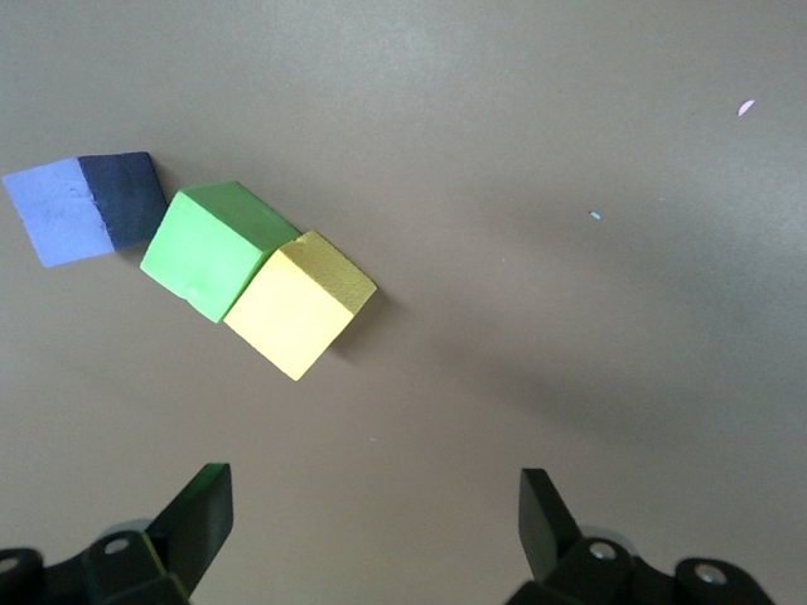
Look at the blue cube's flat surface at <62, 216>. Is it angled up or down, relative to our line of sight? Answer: down
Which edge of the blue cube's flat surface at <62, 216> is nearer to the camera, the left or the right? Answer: right
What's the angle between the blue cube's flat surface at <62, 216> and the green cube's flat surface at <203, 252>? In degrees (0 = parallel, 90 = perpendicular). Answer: 2 deg
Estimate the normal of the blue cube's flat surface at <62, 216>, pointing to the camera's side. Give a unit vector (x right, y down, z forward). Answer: (-0.19, 0.34, -0.92)
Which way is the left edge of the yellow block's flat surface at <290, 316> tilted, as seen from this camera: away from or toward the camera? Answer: away
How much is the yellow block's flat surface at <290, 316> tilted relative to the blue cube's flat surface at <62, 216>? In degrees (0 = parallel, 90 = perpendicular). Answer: 1 deg
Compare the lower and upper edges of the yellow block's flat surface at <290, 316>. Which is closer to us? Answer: upper
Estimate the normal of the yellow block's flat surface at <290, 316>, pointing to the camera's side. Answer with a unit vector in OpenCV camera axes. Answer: (-0.19, 0.33, -0.92)
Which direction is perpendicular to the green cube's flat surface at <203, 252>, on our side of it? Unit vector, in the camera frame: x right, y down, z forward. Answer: (-0.17, 0.35, -0.92)
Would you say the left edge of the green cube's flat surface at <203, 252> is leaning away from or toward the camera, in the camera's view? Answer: away
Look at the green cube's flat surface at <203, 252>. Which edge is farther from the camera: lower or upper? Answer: lower
